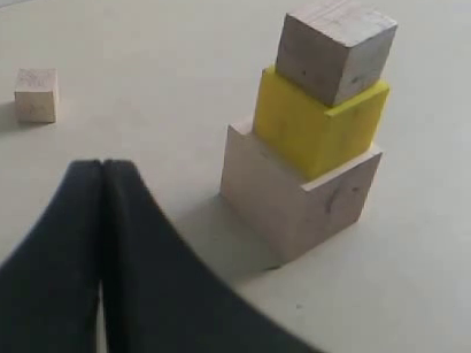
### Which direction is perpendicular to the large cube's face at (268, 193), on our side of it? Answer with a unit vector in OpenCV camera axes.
x=-0.76, y=0.39, z=-0.52

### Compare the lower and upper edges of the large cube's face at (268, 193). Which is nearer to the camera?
the upper edge

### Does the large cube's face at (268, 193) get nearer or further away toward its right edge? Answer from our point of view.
nearer

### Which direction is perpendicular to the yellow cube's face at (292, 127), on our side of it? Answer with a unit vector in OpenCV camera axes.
x=-0.76, y=0.39, z=-0.52

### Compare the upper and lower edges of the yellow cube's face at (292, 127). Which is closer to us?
the upper edge

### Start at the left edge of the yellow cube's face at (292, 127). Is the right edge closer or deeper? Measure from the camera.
closer

